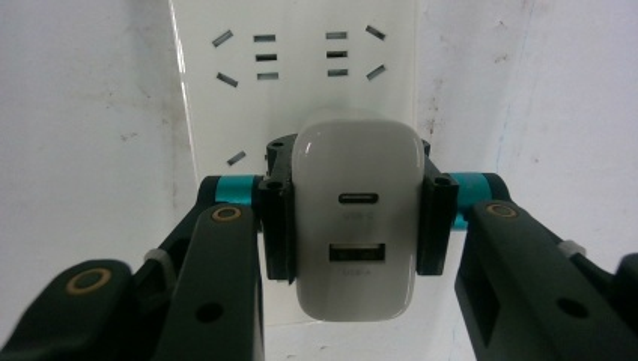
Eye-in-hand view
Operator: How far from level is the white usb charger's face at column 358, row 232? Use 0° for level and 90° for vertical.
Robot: 5 deg.
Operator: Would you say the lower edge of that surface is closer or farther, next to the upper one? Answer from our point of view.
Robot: Farther.
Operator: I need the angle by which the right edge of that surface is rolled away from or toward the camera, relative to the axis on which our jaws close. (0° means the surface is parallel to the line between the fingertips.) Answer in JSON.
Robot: {"direction": "away", "degrees": 2}
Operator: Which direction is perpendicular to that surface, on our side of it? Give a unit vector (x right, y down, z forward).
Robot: x=0.04, y=0.24, z=-0.97
